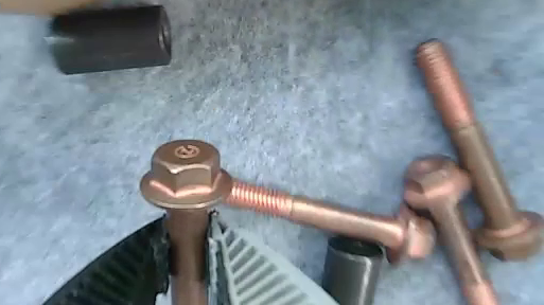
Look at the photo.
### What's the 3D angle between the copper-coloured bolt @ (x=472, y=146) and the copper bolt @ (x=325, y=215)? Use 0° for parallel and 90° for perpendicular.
49°.

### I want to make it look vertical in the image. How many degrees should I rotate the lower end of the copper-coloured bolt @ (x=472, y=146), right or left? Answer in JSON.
{"turn": "left", "degrees": 25}

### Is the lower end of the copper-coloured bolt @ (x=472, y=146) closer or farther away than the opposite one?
Farther away.

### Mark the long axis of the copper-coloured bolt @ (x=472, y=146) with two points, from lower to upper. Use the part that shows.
(x=524, y=258) and (x=424, y=43)

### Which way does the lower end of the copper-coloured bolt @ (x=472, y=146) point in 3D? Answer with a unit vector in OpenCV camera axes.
x=0.45, y=0.88, z=0.15

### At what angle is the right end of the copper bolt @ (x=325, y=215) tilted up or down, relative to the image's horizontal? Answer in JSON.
{"direction": "down", "degrees": 15}

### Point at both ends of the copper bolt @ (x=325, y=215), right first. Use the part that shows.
(x=433, y=244) and (x=228, y=190)

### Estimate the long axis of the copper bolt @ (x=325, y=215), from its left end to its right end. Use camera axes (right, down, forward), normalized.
x=0.97, y=0.25, z=0.02

